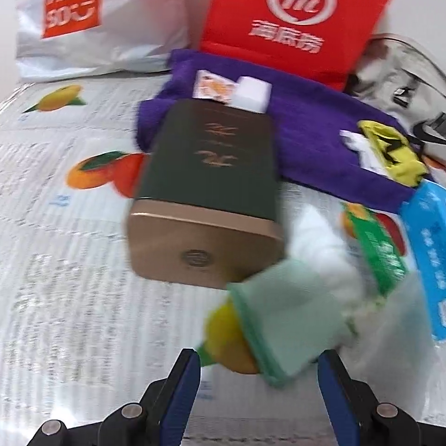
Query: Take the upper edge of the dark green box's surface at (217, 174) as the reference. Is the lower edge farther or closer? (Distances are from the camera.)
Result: closer
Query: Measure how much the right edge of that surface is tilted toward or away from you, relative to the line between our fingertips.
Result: away from me by 16 degrees
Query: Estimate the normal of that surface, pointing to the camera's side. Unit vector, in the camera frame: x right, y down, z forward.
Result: x=0.19, y=-0.60, z=-0.77
